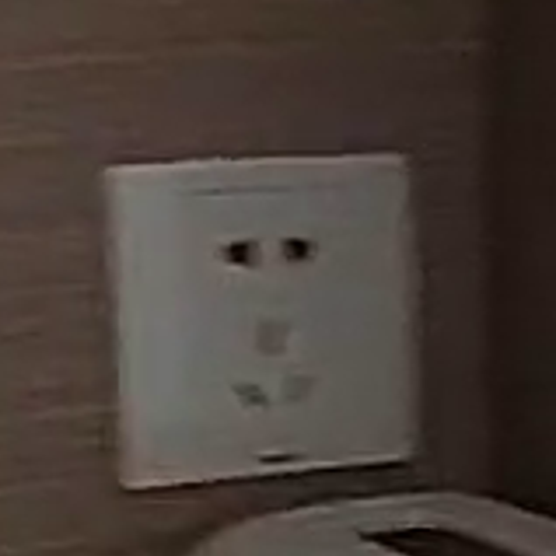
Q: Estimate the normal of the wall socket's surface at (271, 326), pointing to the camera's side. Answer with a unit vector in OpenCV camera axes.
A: x=0.46, y=0.06, z=-0.88
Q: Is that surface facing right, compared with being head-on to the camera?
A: yes
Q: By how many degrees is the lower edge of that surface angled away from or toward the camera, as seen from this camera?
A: away by 5°
